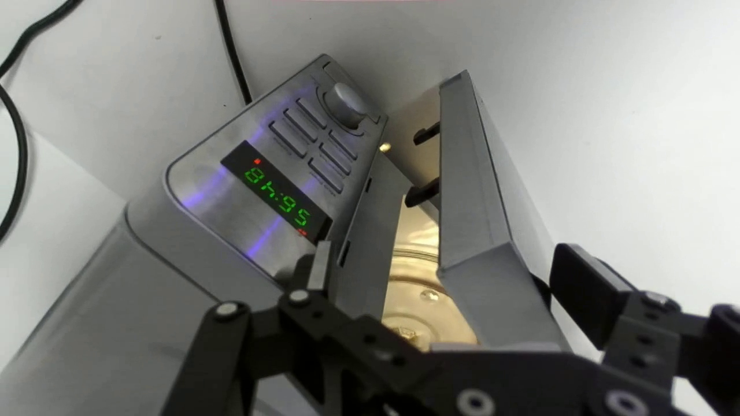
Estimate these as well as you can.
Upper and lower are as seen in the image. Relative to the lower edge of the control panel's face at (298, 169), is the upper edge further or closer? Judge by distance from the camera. further
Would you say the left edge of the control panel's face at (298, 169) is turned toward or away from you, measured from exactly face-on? toward
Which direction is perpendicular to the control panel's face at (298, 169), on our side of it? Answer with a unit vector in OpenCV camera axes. x=0.71, y=-0.54, z=-0.46
